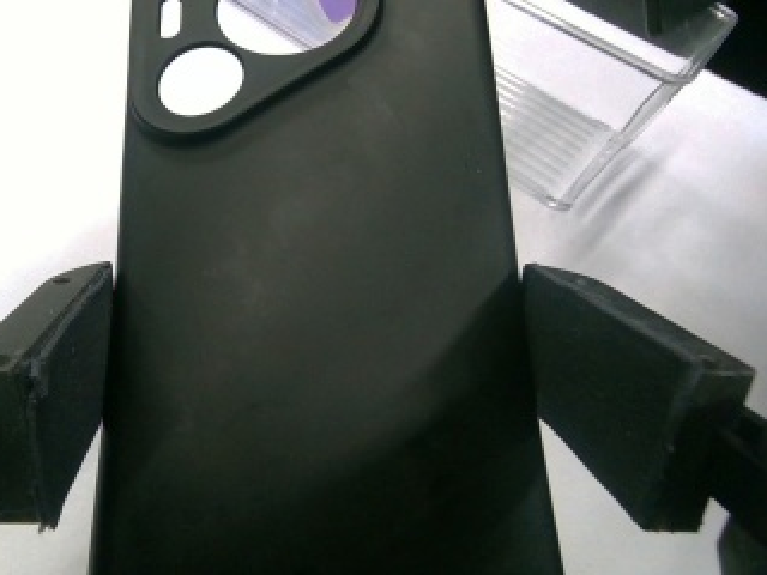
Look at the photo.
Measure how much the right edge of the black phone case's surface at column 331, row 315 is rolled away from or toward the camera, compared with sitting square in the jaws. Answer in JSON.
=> {"direction": "toward", "degrees": 2}
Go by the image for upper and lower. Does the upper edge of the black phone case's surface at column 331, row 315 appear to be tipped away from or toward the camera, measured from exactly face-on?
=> away
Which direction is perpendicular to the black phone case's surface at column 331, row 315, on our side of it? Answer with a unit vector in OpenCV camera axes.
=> (0.18, -0.24, -0.95)
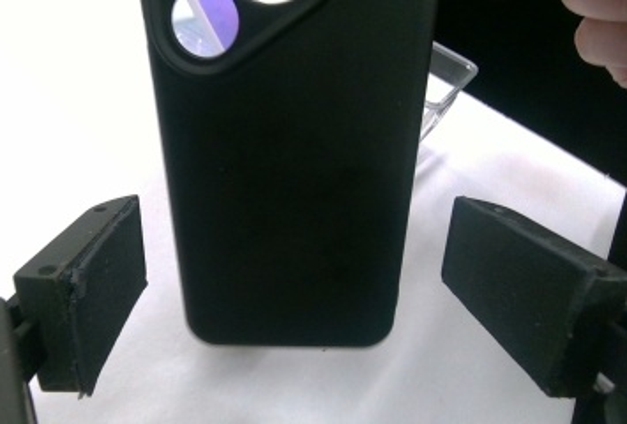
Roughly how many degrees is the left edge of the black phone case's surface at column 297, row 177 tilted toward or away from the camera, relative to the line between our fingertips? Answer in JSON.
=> {"direction": "away", "degrees": 2}
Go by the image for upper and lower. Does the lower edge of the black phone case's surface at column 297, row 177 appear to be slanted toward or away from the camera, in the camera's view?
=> away
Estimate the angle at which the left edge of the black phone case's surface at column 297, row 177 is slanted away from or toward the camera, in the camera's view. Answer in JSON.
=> {"direction": "toward", "degrees": 4}
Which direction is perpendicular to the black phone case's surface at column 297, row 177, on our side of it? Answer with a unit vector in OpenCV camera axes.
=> (0.11, 0.38, -0.92)
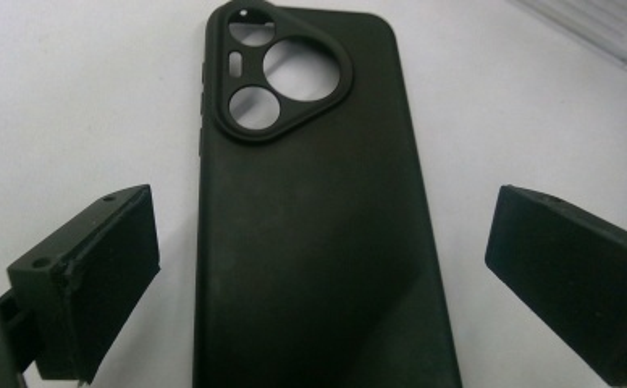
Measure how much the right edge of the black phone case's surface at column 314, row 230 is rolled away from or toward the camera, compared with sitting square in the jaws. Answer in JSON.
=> {"direction": "away", "degrees": 6}
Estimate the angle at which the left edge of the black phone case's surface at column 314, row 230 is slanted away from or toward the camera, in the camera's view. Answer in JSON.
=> {"direction": "toward", "degrees": 11}
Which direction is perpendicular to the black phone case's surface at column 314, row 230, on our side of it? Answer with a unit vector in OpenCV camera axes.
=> (0.18, -0.32, -0.93)
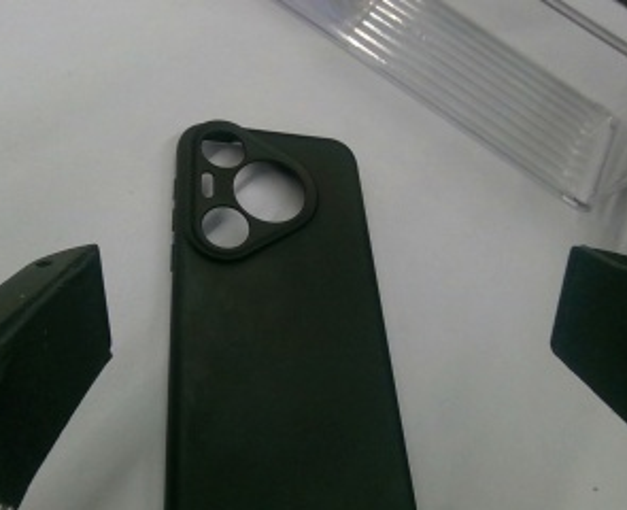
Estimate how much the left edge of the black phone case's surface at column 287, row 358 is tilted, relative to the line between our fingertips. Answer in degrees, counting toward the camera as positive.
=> 13
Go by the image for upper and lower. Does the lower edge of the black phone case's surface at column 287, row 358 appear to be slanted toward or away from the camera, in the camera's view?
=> toward
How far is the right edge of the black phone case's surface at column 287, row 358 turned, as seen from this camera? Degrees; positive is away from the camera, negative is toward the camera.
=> 15
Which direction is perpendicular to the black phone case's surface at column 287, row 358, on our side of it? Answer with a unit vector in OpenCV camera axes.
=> (0.29, -0.42, -0.86)
